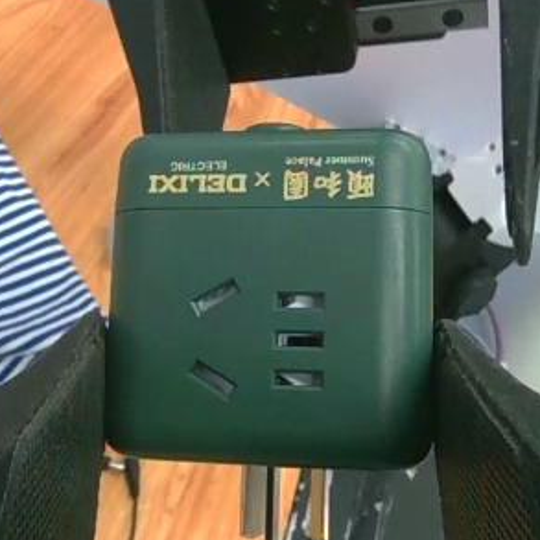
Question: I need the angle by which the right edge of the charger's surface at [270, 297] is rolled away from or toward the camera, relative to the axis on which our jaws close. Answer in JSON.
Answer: {"direction": "toward", "degrees": 10}

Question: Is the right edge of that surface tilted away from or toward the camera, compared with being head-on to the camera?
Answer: toward

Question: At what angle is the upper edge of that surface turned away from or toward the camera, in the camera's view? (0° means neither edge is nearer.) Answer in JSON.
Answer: {"direction": "away", "degrees": 2}

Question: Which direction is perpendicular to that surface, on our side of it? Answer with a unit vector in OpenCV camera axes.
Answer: (-0.19, -0.07, -0.98)

